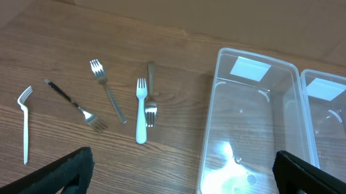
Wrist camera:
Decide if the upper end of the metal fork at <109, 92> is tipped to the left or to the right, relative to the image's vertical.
Left

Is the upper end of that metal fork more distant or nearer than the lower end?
More distant

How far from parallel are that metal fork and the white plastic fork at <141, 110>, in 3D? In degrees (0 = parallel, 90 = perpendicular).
27°

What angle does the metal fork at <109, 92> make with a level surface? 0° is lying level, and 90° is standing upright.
2°

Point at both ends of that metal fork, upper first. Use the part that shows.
<92, 60> and <124, 122>

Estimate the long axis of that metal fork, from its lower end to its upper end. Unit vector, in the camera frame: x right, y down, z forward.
x=-0.52, y=-0.77, z=0.38

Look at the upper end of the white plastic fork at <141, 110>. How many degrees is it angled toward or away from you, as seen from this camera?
29° away

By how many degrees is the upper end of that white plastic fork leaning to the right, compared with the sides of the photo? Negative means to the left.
0

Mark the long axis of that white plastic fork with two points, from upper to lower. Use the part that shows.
<141, 78> and <141, 143>

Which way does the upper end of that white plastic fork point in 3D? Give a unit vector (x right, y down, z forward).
x=-0.08, y=-0.85, z=0.52

